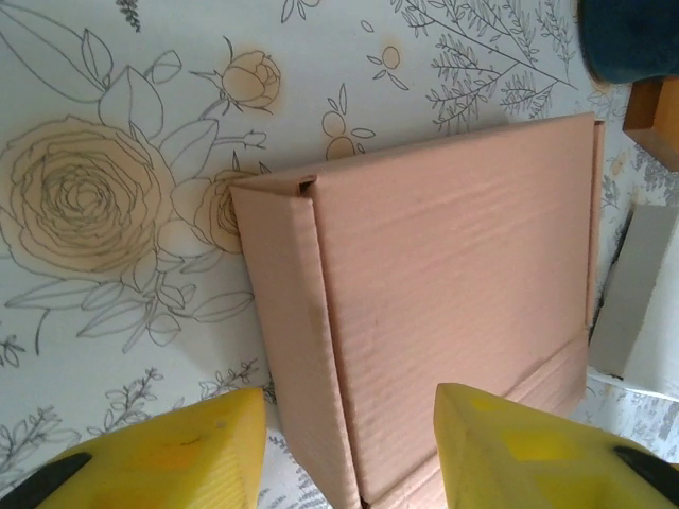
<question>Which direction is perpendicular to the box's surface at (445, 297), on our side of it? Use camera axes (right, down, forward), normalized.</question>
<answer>[0.59, 0.16, -0.79]</answer>
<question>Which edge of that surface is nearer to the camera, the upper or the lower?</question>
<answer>the upper edge</answer>
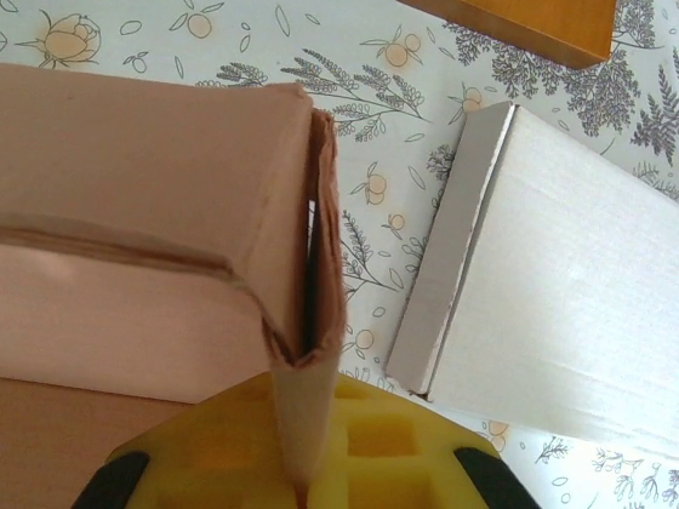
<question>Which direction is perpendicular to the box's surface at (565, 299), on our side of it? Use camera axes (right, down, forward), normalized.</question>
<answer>[0.45, 0.11, -0.89]</answer>
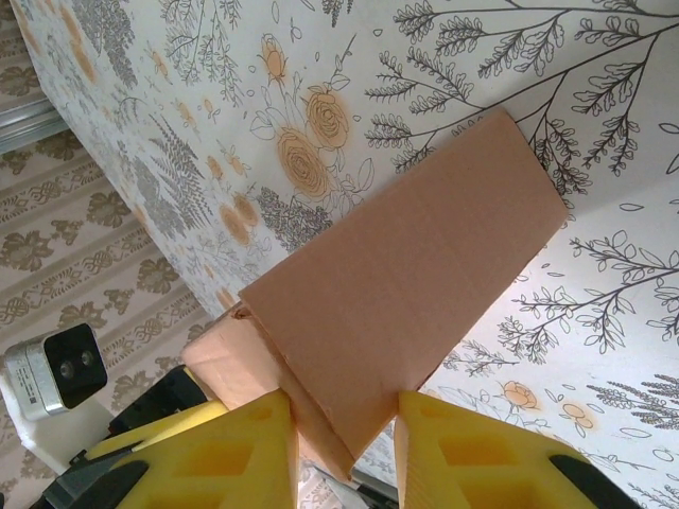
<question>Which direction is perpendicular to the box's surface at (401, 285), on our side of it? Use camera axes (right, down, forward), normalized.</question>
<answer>[0.40, -0.19, -0.90]</answer>
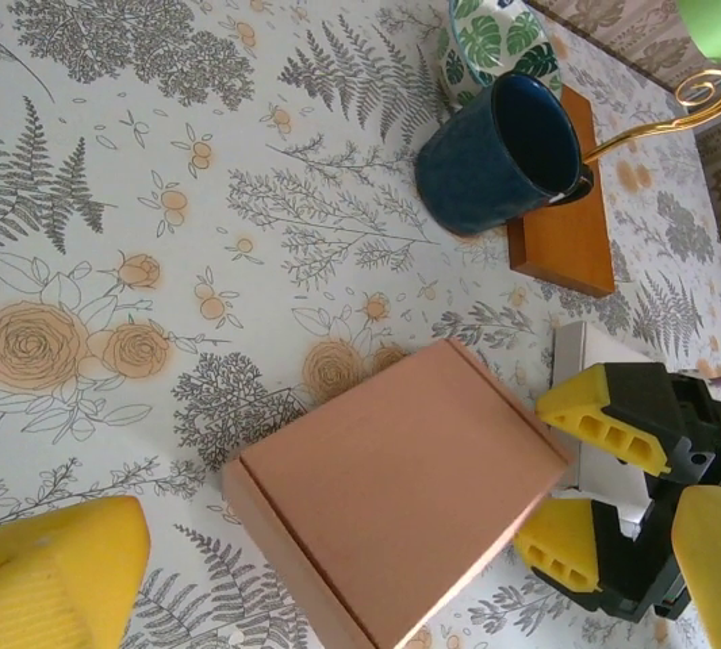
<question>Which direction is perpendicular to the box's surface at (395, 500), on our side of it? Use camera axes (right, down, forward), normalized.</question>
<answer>[0.28, -0.63, -0.73]</answer>
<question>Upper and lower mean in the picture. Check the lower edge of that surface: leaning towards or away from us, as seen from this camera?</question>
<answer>towards us</answer>
